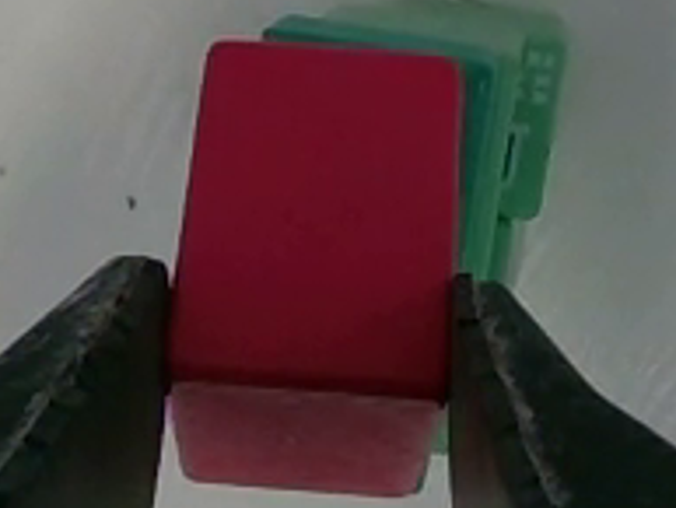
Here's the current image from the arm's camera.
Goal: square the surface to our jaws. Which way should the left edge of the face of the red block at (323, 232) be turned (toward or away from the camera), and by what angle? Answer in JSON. {"turn": "away", "degrees": 3}
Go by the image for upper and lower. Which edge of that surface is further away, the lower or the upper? Upper
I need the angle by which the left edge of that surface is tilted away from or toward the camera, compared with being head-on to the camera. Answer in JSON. {"direction": "toward", "degrees": 2}
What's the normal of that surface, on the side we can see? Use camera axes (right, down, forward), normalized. (0.04, -0.36, -0.93)
